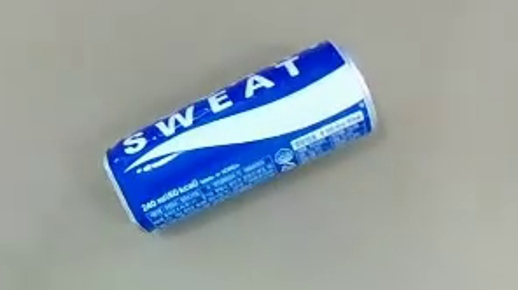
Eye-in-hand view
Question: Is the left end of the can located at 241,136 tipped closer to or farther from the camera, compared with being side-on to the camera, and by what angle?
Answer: Farther from the camera by 1°

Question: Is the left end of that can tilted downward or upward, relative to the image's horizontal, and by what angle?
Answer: Downward by 27°

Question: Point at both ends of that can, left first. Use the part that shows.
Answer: 119,199 and 363,77

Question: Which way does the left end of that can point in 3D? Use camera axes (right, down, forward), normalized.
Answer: x=-0.89, y=0.45, z=-0.01

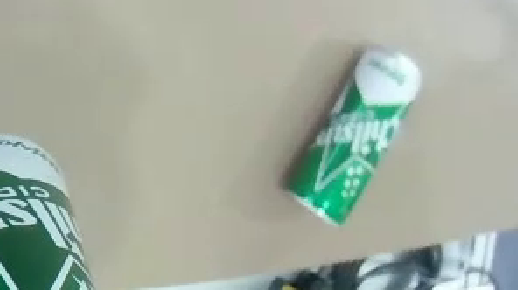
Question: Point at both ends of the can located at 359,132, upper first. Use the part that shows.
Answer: 402,52 and 312,210

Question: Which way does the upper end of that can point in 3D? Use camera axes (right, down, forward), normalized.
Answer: x=0.54, y=-0.84, z=0.03

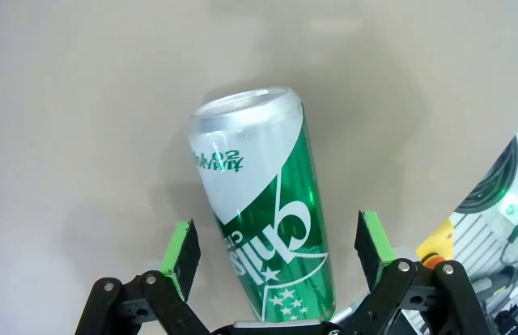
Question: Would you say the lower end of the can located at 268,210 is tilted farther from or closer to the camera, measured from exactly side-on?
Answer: Farther from the camera

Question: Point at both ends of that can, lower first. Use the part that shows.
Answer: 297,328 and 240,93

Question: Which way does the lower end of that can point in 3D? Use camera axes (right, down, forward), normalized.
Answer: x=0.22, y=0.92, z=0.33

